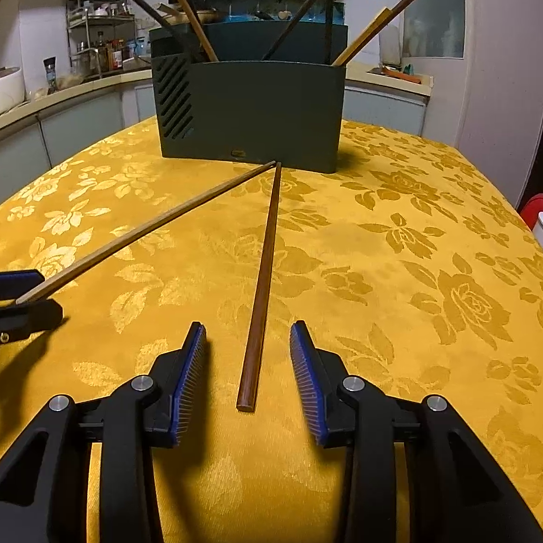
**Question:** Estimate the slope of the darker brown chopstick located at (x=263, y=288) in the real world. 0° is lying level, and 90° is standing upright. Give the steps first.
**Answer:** Ends: upper (x=279, y=163); lower (x=244, y=412)
Axis, lower to upper (right, down, forward): x=0.07, y=-0.67, z=0.74
Up: x=0.05, y=-0.73, z=-0.68
Result: 1°.

